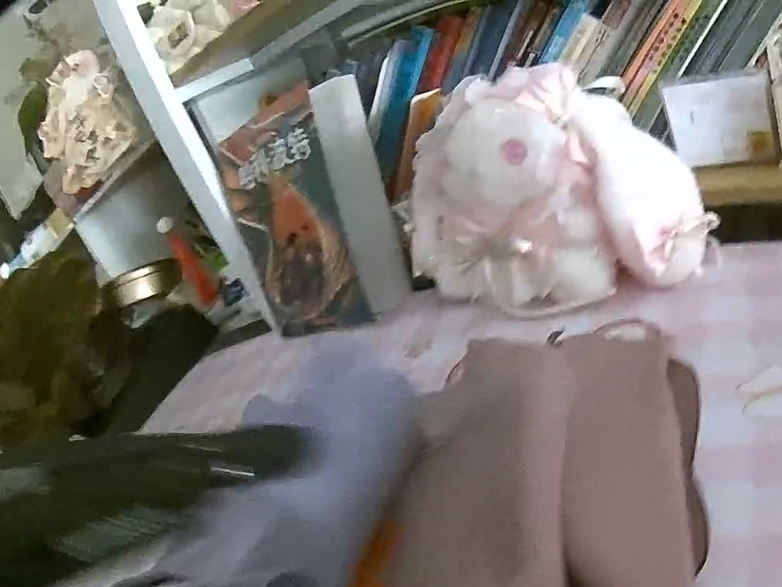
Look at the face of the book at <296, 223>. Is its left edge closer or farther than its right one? Farther.
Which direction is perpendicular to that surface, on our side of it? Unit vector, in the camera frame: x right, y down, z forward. x=-0.68, y=0.36, z=-0.64
